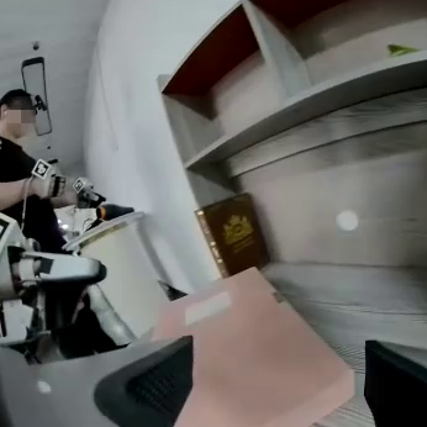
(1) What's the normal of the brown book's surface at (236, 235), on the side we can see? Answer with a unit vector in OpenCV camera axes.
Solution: [0.49, -0.12, -0.86]
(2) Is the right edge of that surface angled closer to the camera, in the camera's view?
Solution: no
